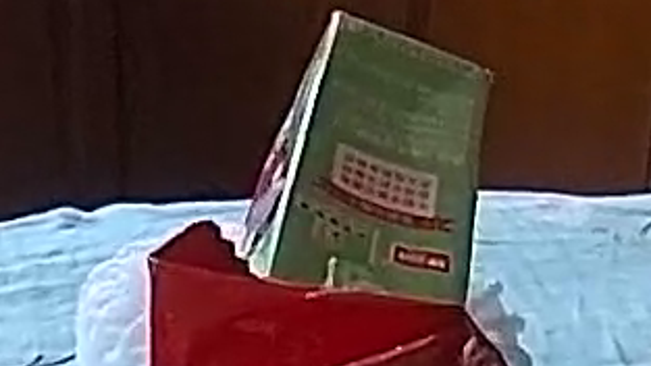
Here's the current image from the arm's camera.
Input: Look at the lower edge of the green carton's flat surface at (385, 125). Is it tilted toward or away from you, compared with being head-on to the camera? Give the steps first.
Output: Normal (right, down, forward): [0.34, -0.65, -0.68]
Result: Toward.
